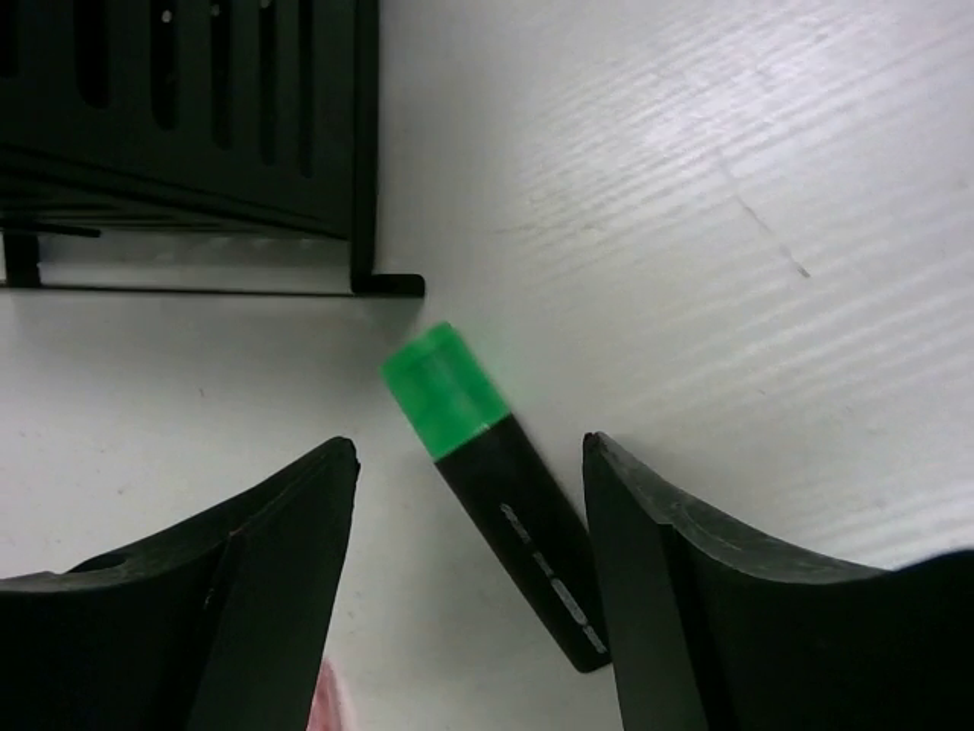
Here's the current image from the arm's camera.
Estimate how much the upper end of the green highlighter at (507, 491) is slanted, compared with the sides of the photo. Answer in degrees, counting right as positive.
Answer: -31
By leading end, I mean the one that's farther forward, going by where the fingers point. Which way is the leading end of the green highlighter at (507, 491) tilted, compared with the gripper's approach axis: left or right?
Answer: left
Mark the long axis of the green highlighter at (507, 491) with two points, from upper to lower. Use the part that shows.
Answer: (415, 337) and (609, 661)
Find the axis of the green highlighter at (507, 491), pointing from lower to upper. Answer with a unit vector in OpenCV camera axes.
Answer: (-0.52, -0.85, 0.12)
